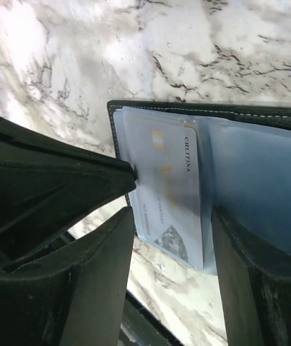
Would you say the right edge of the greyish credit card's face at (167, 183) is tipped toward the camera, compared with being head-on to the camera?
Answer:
Yes
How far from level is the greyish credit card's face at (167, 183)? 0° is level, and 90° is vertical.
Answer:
2°
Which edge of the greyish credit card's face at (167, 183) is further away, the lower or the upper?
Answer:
Lower
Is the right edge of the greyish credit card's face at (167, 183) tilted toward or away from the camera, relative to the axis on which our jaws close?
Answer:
Toward
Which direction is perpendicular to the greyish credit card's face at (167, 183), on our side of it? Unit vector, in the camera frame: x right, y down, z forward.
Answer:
x=-0.75, y=0.37, z=-0.55
